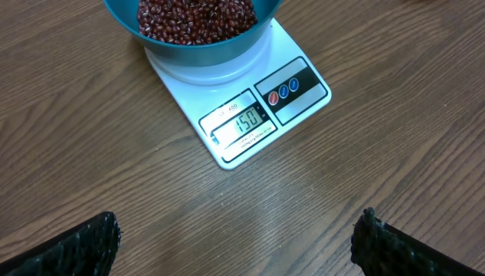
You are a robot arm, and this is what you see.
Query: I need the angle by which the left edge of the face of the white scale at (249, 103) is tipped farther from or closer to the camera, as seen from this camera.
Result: Closer to the camera by 7°
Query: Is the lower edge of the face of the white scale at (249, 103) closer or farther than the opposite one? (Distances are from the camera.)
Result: Closer
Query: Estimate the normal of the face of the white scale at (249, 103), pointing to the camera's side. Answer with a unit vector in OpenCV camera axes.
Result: x=0.09, y=-0.17, z=-0.98
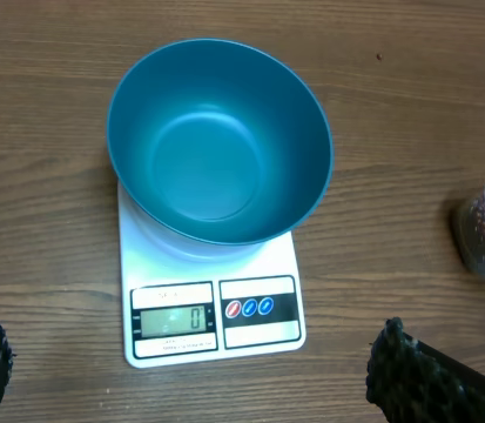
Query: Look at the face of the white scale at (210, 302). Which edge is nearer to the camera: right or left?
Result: The left edge
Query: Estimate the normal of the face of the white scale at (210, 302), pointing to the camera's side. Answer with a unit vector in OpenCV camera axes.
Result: x=0.30, y=-0.23, z=-0.93
